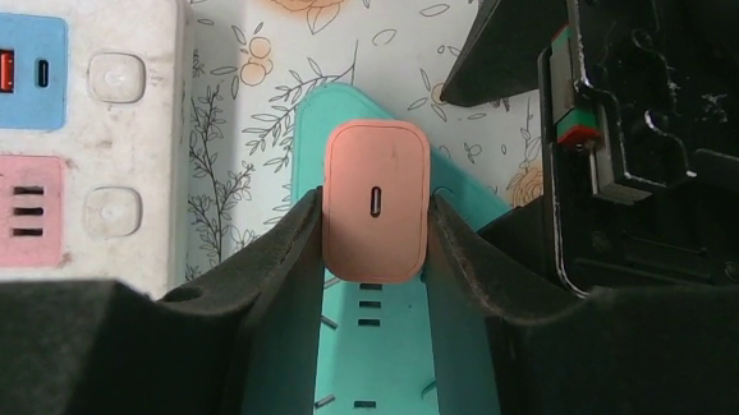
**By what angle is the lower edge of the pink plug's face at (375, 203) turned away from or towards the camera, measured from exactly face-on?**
7° away from the camera

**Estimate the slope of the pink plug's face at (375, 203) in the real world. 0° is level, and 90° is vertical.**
9°

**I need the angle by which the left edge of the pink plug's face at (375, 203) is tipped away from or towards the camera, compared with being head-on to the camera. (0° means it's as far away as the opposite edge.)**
5° towards the camera

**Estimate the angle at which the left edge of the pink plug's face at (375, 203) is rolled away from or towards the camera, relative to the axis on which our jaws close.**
6° towards the camera

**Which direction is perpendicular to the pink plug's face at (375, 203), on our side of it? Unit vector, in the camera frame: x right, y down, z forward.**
(0.07, 0.13, -0.99)

